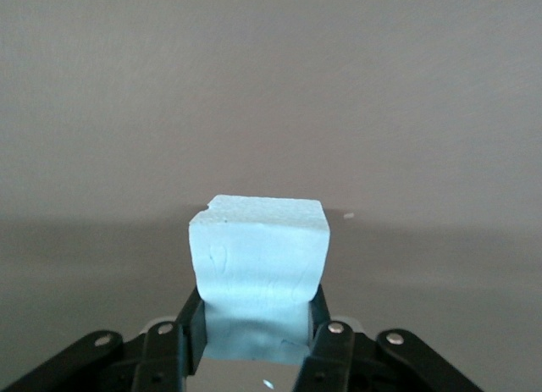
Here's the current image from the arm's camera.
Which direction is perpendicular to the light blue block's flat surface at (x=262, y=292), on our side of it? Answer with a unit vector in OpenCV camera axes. (-0.03, 0.25, -0.97)
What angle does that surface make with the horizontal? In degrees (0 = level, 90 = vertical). 5 degrees
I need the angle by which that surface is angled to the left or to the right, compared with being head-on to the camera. left by 4 degrees
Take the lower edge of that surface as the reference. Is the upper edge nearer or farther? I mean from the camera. nearer
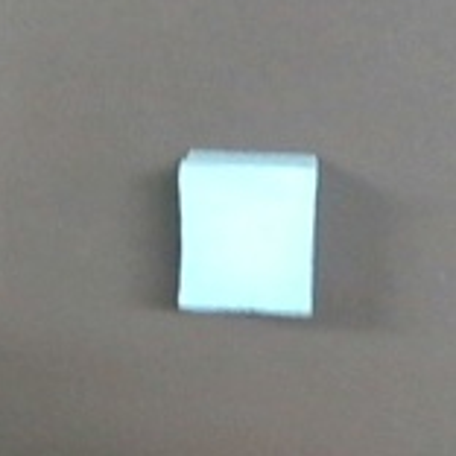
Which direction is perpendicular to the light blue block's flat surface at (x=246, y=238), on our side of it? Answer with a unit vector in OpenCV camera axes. (-0.08, 0.26, -0.96)
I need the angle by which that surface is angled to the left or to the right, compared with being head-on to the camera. left by 4 degrees
